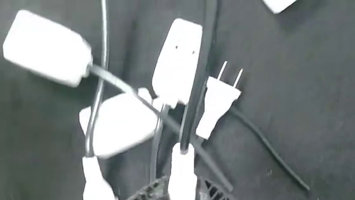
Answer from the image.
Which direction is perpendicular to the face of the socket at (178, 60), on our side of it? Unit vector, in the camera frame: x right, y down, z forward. [-0.10, -0.27, -0.96]
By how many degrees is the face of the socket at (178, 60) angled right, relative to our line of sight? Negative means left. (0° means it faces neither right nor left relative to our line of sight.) -6
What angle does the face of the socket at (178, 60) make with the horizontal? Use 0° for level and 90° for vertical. 6 deg
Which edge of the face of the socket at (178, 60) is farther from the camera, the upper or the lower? the upper edge
